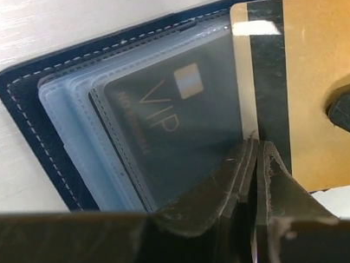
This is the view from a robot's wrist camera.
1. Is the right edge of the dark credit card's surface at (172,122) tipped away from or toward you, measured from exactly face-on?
Away
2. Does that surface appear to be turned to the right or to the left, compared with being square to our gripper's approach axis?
Right
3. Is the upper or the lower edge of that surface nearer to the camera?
Upper
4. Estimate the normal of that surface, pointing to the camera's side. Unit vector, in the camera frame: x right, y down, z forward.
(0.27, 0.43, -0.86)
